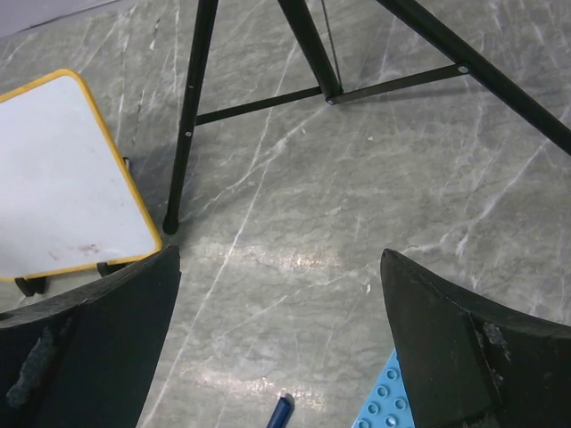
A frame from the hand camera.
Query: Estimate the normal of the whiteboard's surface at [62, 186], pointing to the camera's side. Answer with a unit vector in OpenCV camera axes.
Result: [-0.26, 0.41, -0.87]
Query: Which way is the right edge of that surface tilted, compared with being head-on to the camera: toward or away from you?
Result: toward
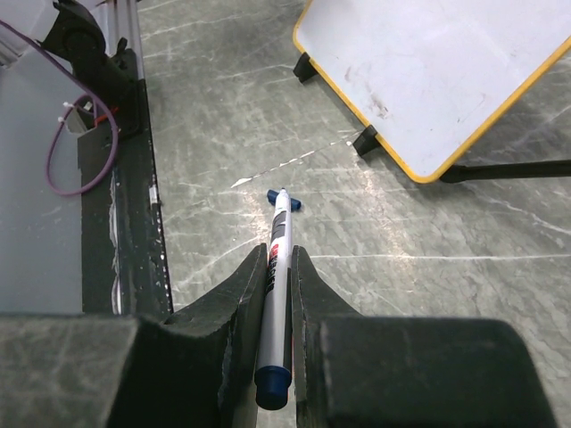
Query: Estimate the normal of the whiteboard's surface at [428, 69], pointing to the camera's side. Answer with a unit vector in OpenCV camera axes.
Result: [-0.76, 0.01, -0.65]
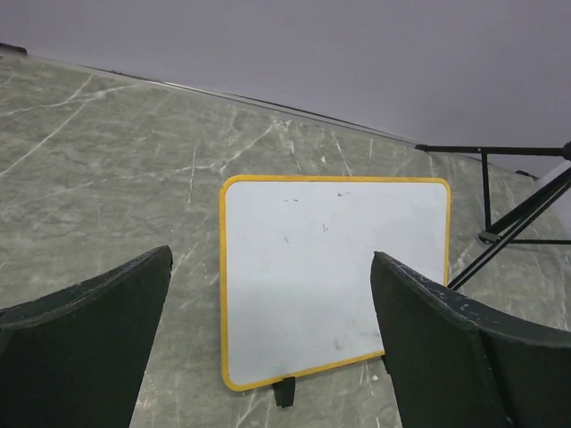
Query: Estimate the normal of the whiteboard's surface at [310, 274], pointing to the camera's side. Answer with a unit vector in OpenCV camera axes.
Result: [0.42, 0.07, -0.91]
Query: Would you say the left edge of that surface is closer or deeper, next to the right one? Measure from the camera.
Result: closer
